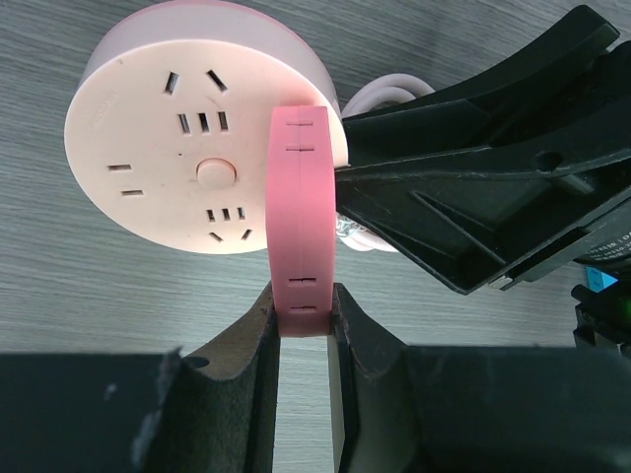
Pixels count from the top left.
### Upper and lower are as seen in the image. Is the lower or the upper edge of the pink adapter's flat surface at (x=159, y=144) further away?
lower

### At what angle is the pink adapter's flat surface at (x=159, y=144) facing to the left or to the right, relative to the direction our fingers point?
right by 6 degrees

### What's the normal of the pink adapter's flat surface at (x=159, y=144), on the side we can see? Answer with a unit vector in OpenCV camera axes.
x=0.12, y=0.74, z=-0.66

